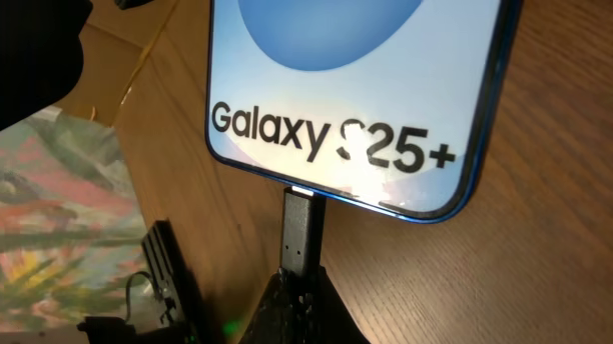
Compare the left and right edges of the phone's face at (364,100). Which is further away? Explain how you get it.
Normal (right, down, forward): (-0.49, 0.11, -0.87)
Result: Left.
